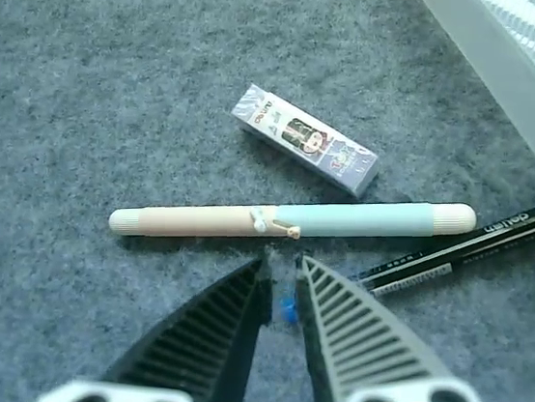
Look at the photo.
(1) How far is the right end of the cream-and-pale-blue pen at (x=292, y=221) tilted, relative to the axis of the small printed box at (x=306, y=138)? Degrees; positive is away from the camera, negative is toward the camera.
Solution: 4
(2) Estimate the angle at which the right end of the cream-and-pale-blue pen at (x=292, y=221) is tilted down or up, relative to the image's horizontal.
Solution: up by 1°
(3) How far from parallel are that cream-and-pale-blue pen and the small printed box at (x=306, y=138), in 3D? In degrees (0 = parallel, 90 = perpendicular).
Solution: 35°
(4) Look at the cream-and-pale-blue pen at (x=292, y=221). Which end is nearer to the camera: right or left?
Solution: right
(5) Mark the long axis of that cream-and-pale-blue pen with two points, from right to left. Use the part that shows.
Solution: (x=475, y=218) and (x=109, y=224)
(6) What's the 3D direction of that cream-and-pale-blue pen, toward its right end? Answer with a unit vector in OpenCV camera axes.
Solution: x=0.97, y=-0.02, z=-0.25
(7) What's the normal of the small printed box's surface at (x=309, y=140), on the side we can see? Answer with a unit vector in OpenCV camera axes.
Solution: x=-0.26, y=-0.21, z=-0.94
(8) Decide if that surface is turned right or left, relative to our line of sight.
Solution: left
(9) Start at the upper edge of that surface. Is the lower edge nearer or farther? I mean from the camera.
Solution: nearer
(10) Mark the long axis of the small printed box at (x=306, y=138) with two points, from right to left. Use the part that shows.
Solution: (x=372, y=179) and (x=239, y=97)
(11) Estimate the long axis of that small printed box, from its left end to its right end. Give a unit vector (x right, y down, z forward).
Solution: x=0.77, y=0.54, z=-0.33
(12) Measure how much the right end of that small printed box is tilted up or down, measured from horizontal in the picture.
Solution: down by 32°
